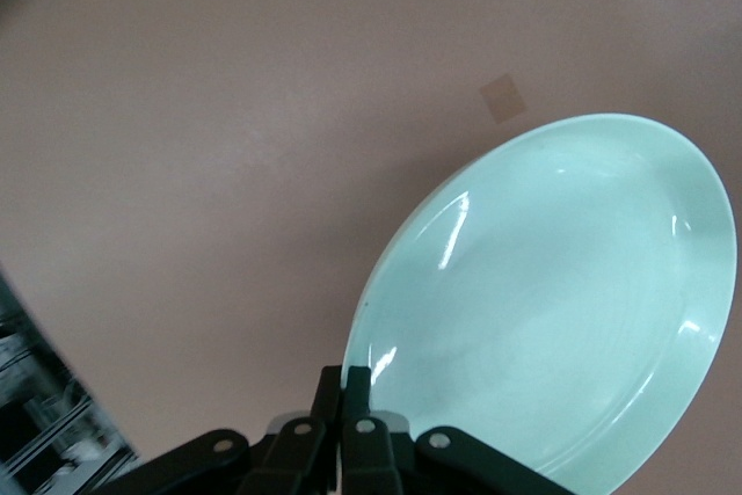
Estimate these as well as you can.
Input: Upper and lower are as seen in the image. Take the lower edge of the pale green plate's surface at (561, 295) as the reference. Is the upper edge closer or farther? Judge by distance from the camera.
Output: Closer
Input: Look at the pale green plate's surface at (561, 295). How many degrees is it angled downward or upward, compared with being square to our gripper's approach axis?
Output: 16° down
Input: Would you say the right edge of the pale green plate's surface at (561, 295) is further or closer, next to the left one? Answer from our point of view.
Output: Further
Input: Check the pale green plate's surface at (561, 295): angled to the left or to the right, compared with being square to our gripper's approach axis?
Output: Right
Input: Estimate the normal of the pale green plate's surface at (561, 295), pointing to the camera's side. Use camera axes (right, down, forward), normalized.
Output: x=0.26, y=0.40, z=-0.88
